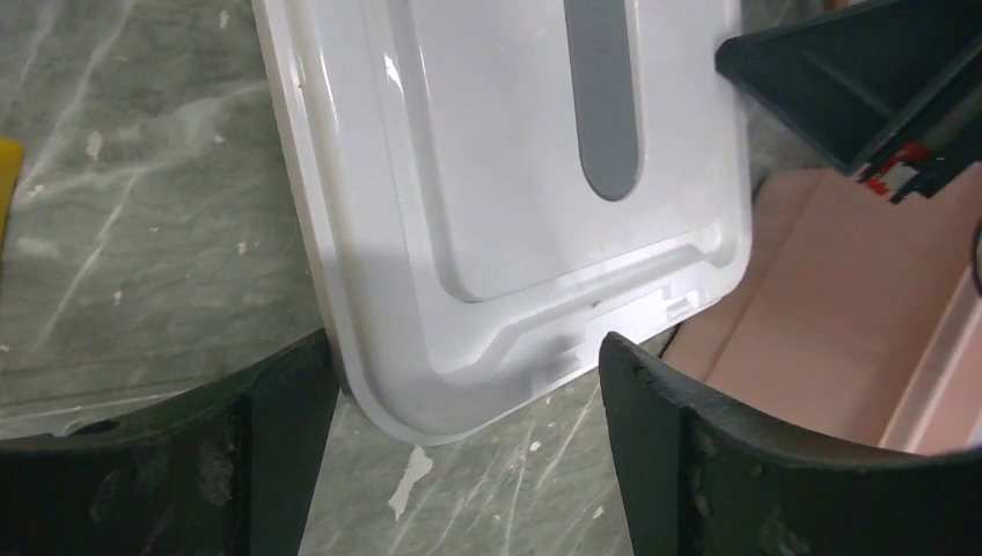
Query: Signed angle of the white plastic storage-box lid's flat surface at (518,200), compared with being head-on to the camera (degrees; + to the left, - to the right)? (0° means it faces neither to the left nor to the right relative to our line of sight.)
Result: -41
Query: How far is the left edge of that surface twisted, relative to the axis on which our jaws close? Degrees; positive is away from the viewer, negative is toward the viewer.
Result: -38
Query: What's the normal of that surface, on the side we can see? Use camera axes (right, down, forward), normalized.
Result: x=0.61, y=0.05, z=-0.79
